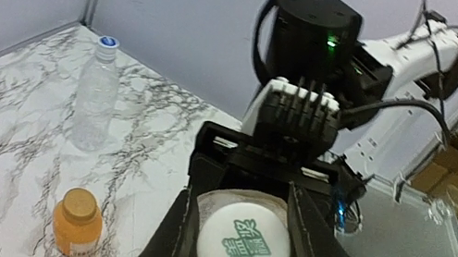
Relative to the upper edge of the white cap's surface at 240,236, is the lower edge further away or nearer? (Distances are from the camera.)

Nearer.

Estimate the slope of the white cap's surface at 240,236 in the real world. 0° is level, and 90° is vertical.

26°.

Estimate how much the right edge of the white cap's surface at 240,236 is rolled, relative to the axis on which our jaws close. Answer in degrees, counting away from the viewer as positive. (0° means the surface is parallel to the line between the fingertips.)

7

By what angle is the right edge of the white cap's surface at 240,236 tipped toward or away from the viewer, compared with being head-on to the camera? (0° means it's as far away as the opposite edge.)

Away by 6°.

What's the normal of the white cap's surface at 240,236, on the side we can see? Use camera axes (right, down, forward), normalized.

[0.07, -0.51, -0.86]

